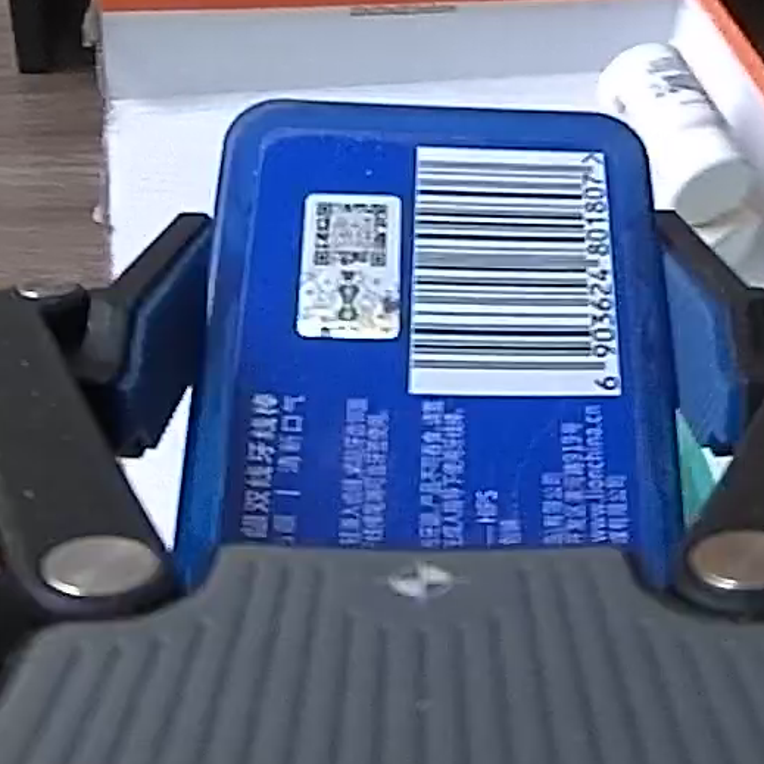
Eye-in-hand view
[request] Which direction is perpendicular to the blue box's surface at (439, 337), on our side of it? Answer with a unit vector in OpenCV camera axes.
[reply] (0.00, -0.40, -0.92)
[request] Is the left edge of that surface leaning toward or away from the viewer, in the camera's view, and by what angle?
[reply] toward by 3 deg
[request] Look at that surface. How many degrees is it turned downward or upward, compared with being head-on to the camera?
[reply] up by 26 deg
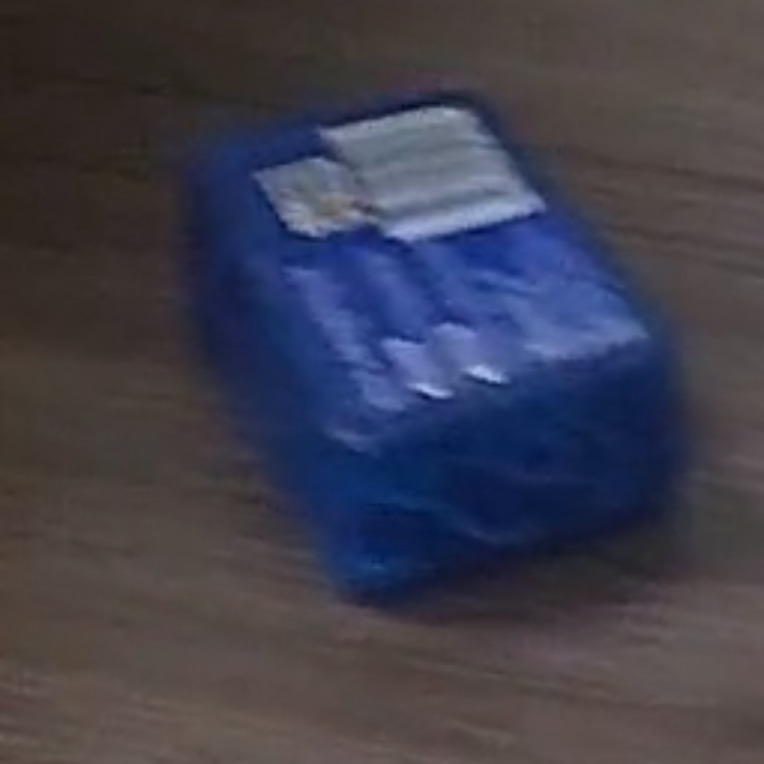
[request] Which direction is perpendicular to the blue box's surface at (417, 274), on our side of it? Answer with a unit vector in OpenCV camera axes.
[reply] (-0.04, -0.78, -0.63)
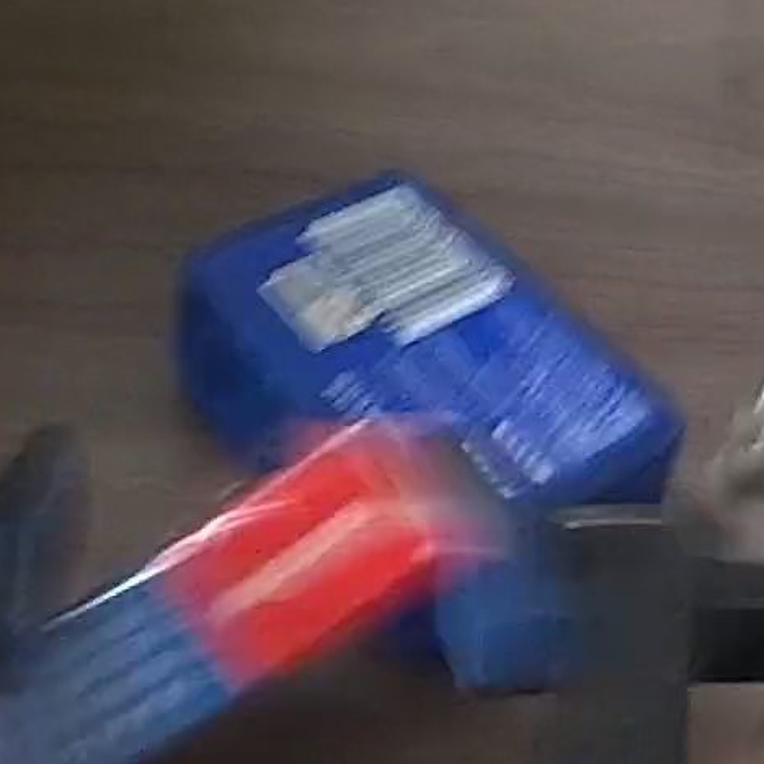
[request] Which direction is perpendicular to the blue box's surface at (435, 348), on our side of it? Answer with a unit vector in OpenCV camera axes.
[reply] (0.08, -0.65, -0.75)
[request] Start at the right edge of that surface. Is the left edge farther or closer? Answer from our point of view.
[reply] closer
